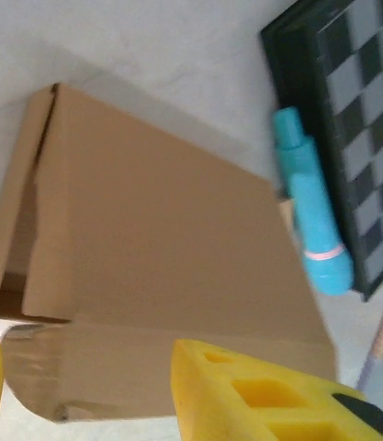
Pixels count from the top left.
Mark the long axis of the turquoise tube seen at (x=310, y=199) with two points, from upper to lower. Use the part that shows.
(x=283, y=108) and (x=337, y=294)

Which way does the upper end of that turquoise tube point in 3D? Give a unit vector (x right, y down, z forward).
[-0.35, -0.79, -0.50]

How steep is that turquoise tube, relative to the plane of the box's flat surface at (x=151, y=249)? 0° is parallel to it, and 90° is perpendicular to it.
22°

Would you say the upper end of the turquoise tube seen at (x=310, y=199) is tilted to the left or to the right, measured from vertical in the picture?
left

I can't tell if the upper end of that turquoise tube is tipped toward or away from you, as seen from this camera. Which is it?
toward

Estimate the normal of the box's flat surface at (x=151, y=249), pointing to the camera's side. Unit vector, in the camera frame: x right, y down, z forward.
[0.71, -0.45, -0.55]

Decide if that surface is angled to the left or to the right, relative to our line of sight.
right

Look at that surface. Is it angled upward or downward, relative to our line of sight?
up

